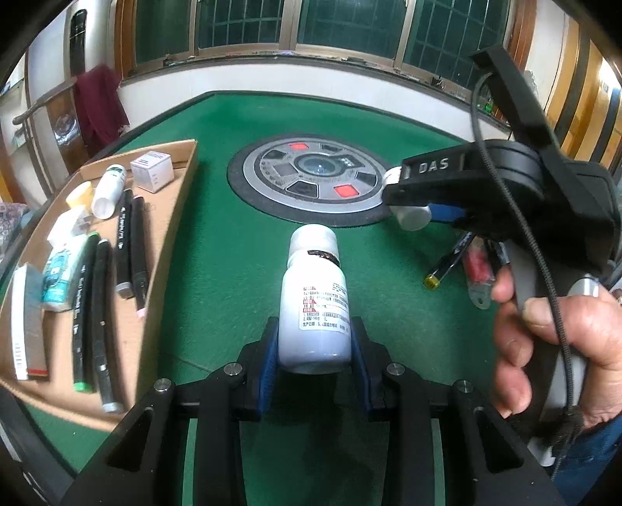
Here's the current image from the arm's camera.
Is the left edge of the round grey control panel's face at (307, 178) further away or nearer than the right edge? nearer
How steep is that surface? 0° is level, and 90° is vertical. 0°
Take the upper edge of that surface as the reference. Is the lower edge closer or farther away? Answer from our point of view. closer
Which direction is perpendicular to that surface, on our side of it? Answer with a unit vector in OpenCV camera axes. (0.12, -0.65, -0.75)
